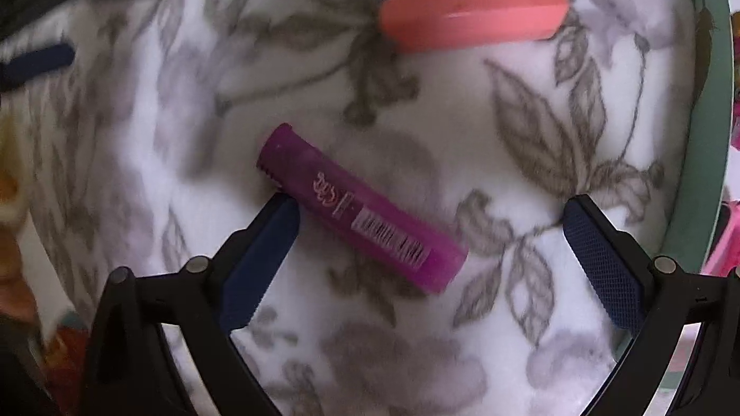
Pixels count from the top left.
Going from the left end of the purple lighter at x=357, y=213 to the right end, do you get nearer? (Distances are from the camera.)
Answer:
Yes
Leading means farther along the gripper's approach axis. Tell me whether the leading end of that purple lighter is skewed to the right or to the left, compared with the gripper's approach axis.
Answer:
To the left
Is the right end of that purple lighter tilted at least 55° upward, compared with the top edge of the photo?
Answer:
No
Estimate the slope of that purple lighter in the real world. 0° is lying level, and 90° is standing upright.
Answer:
2°
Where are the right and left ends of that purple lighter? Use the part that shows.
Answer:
x=455, y=275 and x=265, y=141
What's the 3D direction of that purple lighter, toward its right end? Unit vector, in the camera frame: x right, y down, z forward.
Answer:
(0.81, 0.57, -0.13)
